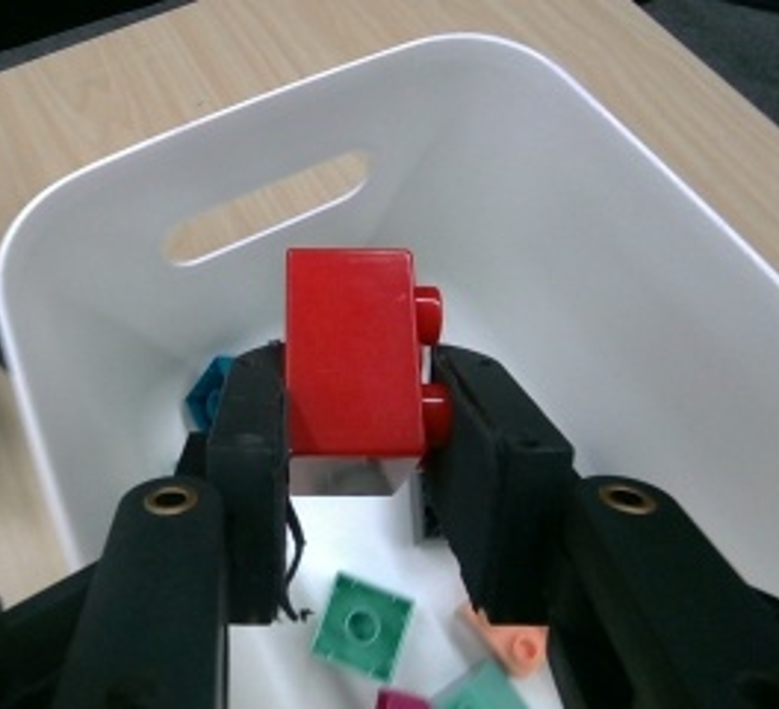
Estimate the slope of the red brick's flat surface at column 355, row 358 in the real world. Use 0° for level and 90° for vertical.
8°

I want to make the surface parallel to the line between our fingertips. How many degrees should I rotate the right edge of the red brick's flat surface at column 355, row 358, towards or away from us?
Turn it away from us by 2°

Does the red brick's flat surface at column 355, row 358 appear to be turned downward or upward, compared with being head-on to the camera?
Upward

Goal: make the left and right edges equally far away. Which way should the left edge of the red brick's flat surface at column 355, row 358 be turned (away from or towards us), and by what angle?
Turn it away from us by 3°

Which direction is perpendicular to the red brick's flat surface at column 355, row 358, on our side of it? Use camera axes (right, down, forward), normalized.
[0.10, -0.30, -0.95]

